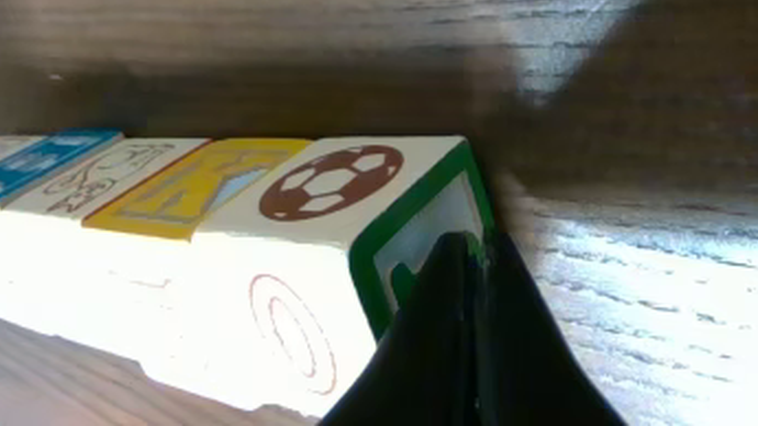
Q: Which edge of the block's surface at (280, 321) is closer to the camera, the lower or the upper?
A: Upper.
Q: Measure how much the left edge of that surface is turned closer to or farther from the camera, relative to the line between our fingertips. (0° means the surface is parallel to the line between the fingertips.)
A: 28° farther.
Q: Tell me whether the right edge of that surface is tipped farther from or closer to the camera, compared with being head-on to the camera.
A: Closer.
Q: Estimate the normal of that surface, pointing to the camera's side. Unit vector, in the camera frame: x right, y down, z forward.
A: [-0.56, 0.52, -0.64]
